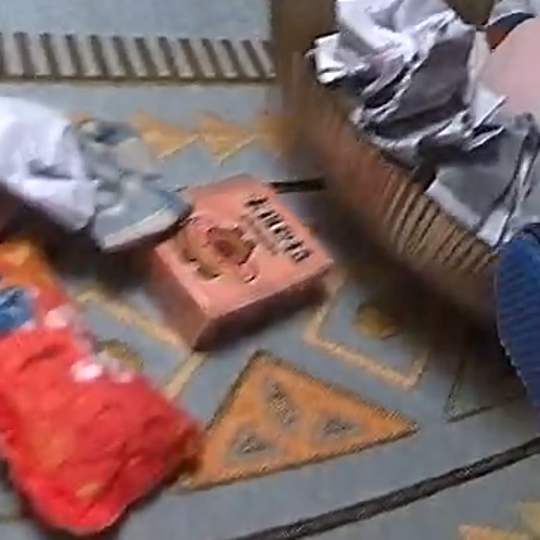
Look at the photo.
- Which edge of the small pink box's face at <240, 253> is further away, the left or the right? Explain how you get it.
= Normal (right, down, forward): x=0.39, y=-0.59, z=-0.70
Result: The right edge.
